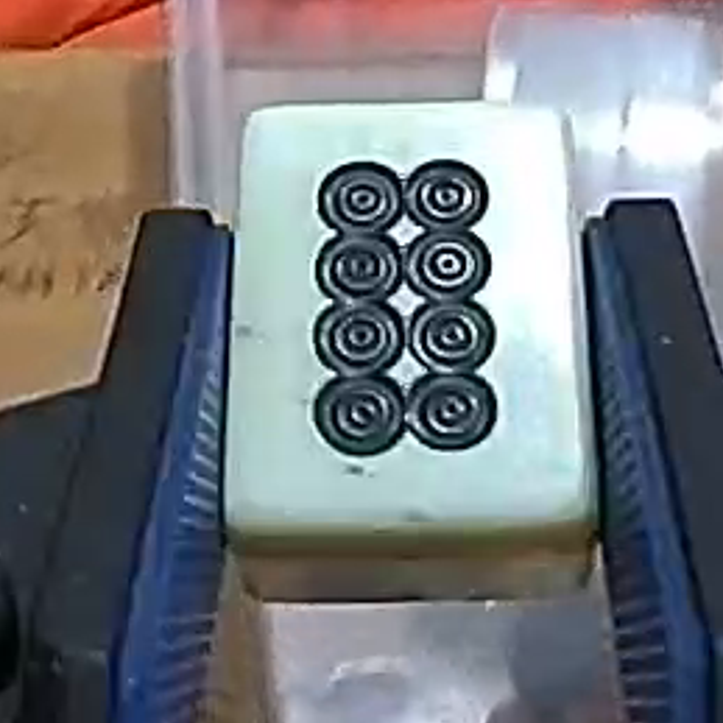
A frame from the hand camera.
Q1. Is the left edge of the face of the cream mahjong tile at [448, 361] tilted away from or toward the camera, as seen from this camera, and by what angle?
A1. Away by 3°.

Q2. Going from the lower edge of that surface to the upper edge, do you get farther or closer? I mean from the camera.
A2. Farther.

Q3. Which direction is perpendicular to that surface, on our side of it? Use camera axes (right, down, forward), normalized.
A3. x=-0.08, y=-0.52, z=-0.85

